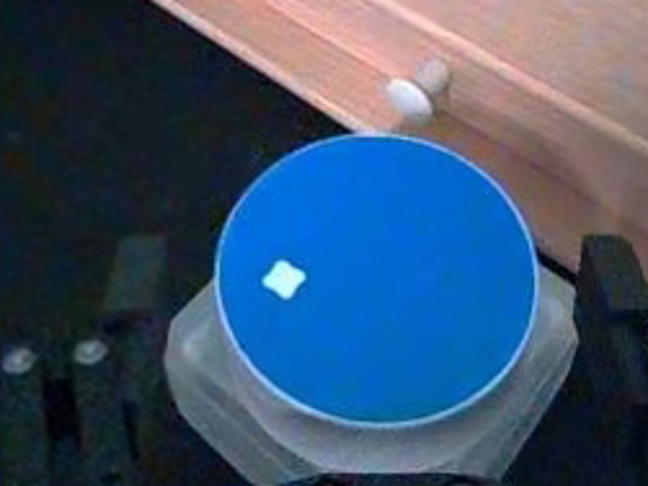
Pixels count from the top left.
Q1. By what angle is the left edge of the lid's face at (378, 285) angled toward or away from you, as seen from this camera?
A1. Away by 1 degree.

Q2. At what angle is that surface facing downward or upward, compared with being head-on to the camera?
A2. Up by 28 degrees.

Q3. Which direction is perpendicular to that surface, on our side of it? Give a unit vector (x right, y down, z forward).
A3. (-0.05, -0.51, -0.86)

